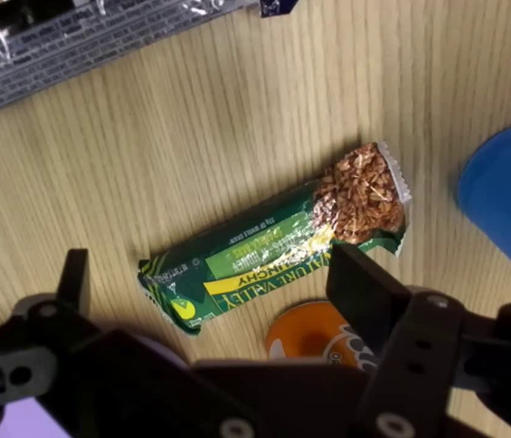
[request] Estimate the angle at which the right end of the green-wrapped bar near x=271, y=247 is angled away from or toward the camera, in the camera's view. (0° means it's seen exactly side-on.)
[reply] Away from the camera by 2 degrees.
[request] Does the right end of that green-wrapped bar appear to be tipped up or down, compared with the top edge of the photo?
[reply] Up.
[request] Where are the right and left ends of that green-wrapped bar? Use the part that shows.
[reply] x=407, y=176 and x=153, y=308
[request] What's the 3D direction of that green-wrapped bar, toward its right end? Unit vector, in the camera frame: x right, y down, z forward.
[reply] (0.87, -0.49, 0.03)
